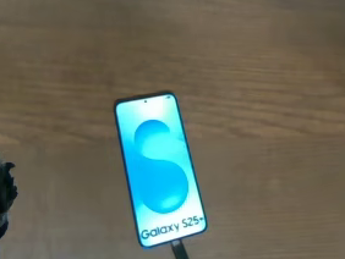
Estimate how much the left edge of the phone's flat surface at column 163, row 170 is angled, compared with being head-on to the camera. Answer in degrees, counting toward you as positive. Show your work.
Normal (right, down, forward): x=0.18, y=-0.23, z=-0.96
Result: 9

